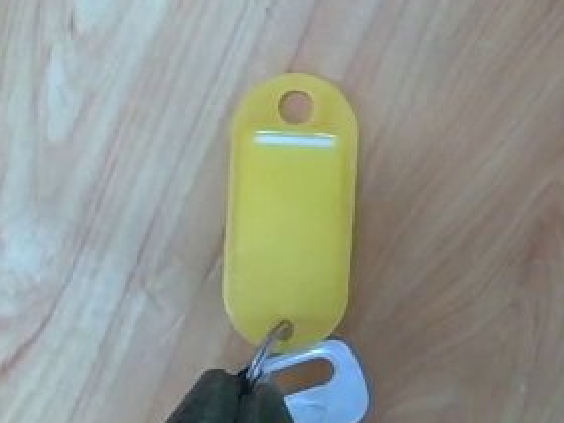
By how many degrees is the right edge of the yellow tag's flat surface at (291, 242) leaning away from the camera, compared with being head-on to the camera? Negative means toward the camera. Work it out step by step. Normal (right, down, forward): (-0.02, 0.14, -0.99)
Result: -1
